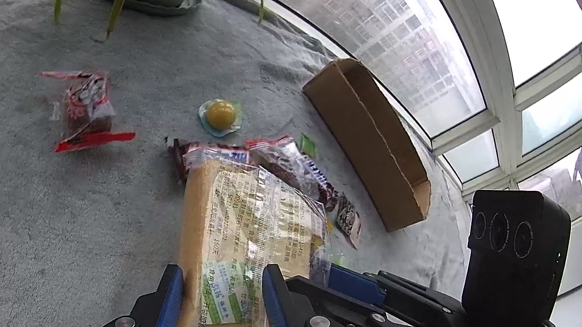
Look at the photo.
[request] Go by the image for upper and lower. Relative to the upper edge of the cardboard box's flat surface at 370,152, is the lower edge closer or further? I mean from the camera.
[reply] Further.
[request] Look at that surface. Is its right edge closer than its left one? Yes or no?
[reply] Yes.
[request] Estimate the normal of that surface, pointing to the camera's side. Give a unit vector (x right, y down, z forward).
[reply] x=-0.53, y=0.37, z=-0.76
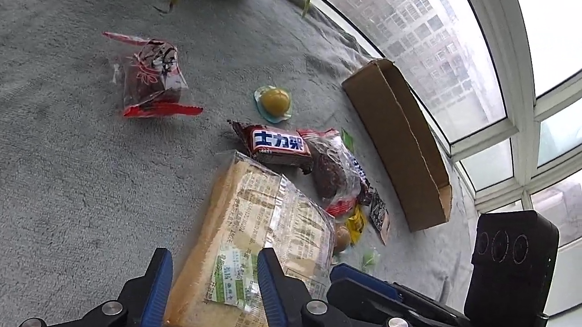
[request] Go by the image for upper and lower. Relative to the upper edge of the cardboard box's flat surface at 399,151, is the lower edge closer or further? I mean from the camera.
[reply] Further.
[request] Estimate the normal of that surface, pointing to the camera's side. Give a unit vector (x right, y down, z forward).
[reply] x=-0.60, y=0.34, z=-0.73
